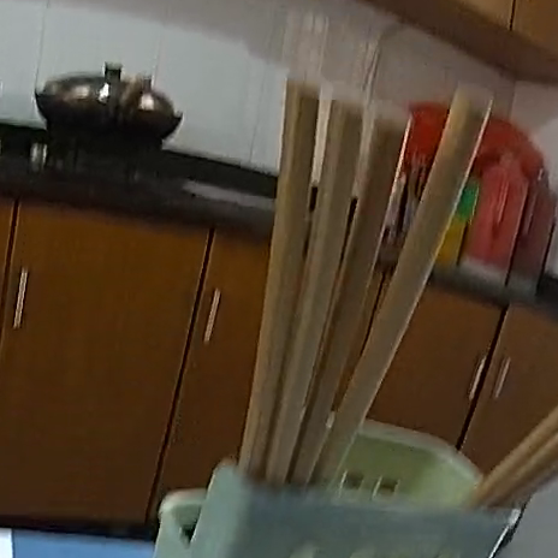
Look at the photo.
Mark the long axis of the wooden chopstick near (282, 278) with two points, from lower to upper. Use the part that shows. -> (248, 476) and (304, 81)
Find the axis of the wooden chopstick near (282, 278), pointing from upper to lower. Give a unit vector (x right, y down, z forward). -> x=-0.14, y=0.83, z=0.54
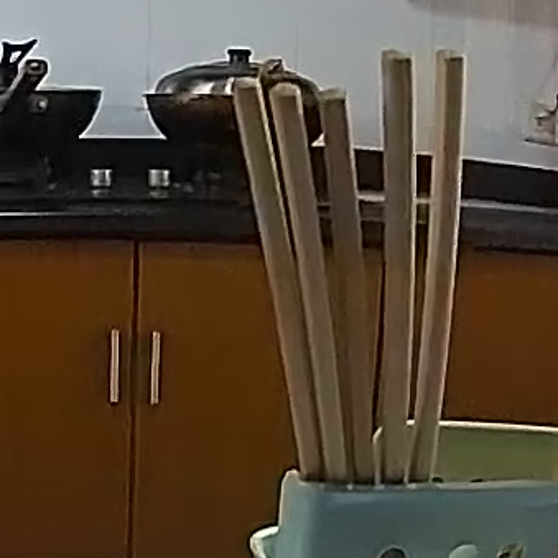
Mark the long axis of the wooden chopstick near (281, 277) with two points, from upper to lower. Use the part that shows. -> (243, 79) and (312, 478)
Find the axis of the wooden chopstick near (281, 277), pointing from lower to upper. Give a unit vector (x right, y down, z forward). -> x=-0.14, y=-0.85, z=-0.51
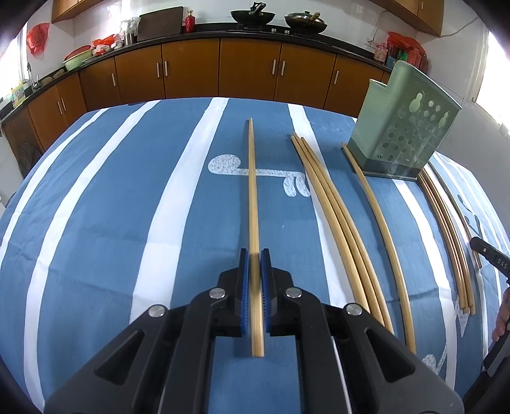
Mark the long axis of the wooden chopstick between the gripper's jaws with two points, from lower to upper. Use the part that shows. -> (258, 356) and (250, 118)
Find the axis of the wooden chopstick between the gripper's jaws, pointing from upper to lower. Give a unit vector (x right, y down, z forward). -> x=0.03, y=0.78, z=-0.63
